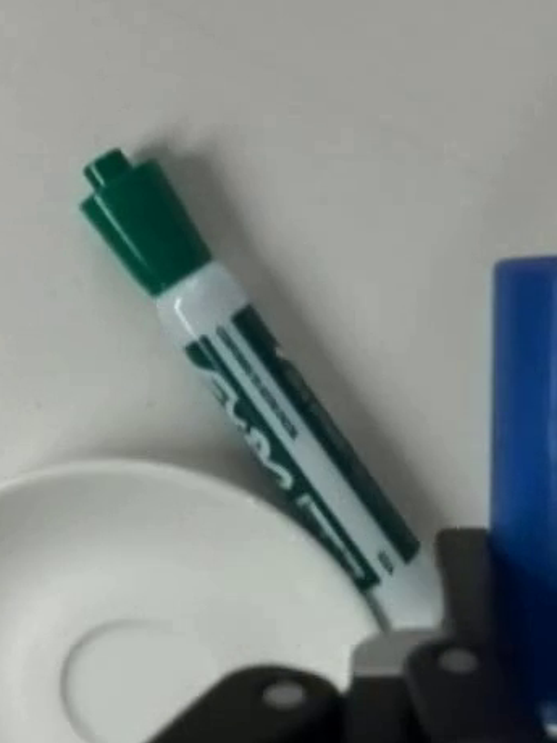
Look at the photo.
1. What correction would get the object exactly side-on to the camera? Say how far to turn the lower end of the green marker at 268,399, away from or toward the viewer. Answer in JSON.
{"turn": "toward", "degrees": 7}
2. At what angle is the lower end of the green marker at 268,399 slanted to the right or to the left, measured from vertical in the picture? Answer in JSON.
{"direction": "right", "degrees": 35}
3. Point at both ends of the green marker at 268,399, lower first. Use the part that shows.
428,630 and 101,156
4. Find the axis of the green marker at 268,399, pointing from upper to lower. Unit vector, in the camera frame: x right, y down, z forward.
(0.56, 0.82, 0.10)
